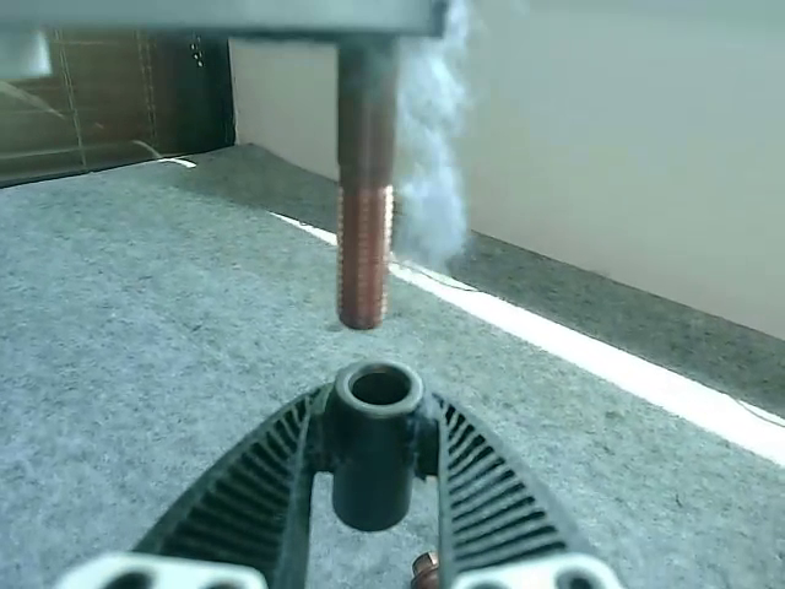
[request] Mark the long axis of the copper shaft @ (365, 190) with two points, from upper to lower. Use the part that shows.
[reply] (374, 37) and (357, 328)
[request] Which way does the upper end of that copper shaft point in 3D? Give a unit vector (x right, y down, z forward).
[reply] x=0.08, y=-0.91, z=-0.40
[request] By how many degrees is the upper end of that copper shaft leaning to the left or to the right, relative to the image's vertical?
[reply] to the right by 3 degrees
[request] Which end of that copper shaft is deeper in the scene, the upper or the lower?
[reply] the lower end
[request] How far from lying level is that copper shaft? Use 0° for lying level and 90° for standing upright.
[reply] 84 degrees
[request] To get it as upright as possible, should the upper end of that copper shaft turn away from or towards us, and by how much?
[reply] turn it towards us by 6 degrees
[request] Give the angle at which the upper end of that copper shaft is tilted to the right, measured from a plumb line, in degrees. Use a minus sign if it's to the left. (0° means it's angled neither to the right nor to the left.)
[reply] 2
